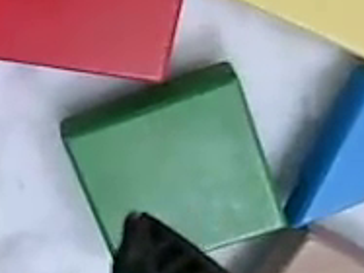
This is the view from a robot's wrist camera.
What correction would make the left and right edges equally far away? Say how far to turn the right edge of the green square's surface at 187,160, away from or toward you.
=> Turn it toward me by 11 degrees.
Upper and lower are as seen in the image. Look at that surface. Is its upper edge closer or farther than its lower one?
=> Closer.
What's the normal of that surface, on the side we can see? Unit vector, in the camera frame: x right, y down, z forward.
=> [0.16, 0.41, -0.90]
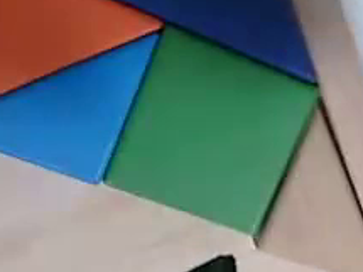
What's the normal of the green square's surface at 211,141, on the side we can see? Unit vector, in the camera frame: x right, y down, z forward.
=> [0.09, 0.28, -0.96]
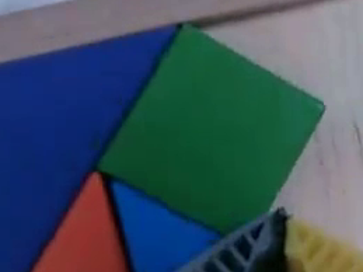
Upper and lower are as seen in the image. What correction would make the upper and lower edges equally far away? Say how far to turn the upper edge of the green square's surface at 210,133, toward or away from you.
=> 0 degrees.
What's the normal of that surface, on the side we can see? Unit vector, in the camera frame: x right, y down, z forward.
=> [-0.04, 0.01, -1.00]
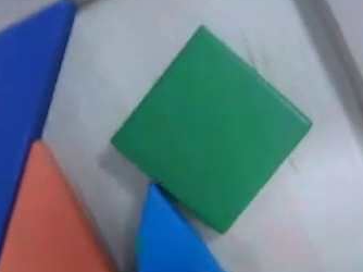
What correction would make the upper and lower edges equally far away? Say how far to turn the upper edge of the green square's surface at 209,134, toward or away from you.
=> Turn it toward me by 4 degrees.
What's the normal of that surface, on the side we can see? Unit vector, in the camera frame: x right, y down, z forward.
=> [-0.04, -0.06, -1.00]
